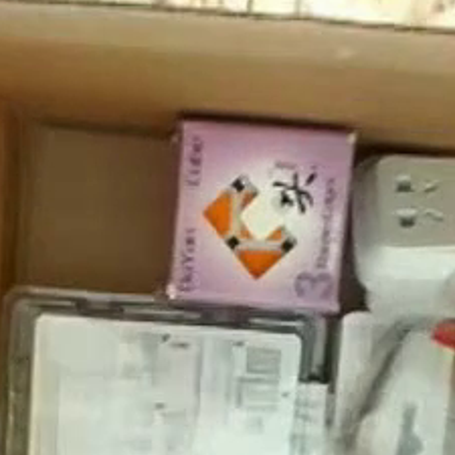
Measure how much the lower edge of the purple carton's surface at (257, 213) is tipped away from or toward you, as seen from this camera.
3 deg toward me.

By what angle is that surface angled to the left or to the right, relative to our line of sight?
2 deg to the right.

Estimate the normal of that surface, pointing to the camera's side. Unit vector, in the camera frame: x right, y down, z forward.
(0.02, -0.04, -1.00)

